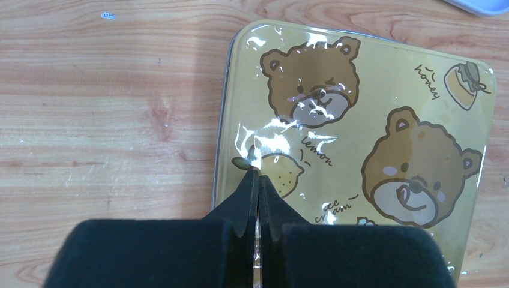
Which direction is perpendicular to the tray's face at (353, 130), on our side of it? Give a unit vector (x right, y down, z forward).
(0.14, 0.08, -0.99)
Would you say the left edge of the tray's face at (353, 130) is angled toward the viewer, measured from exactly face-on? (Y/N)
Y
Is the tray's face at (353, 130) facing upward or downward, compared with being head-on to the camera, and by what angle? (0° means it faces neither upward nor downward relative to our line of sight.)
2° down.
